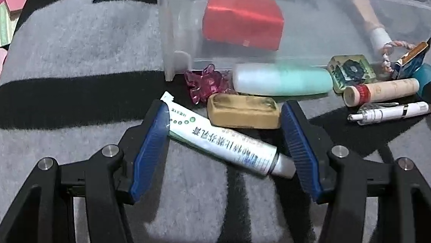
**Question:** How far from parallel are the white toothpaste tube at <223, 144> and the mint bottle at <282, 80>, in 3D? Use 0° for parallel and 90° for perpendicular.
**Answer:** 28°.

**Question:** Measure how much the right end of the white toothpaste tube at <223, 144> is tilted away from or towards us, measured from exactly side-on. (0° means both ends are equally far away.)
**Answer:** Towards us by 2°.

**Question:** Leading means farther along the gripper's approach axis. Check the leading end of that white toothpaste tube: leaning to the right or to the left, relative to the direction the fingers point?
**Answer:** To the left.

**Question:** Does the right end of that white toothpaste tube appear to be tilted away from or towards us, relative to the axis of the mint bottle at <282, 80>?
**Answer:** Towards us.

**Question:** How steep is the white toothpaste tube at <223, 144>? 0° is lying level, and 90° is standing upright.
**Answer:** 0°.

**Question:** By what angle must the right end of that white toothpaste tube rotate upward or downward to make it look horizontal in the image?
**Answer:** Turn it upward by 23°.

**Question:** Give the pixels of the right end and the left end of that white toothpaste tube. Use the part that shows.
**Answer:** <295, 171> and <154, 110>

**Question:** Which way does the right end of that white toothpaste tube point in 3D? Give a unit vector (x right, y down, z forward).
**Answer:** [0.91, 0.41, -0.11]

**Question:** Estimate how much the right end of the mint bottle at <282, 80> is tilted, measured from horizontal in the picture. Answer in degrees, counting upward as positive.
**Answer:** -2

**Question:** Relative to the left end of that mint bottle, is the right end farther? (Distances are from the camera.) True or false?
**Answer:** True.

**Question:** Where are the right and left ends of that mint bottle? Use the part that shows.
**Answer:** <332, 81> and <232, 78>

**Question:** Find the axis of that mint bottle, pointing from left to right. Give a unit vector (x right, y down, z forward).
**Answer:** [0.98, 0.03, 0.18]

